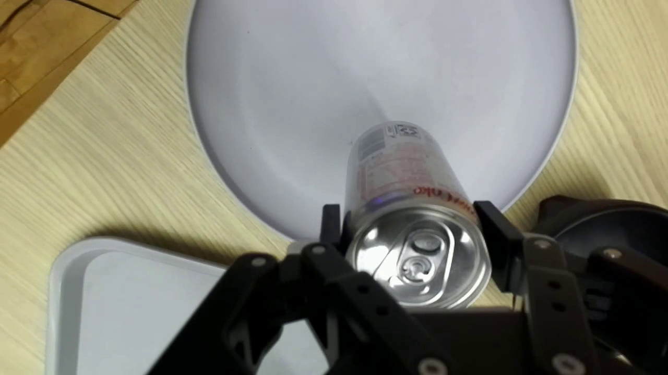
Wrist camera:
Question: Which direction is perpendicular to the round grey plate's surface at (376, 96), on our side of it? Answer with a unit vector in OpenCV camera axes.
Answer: (-0.04, 0.33, -0.94)

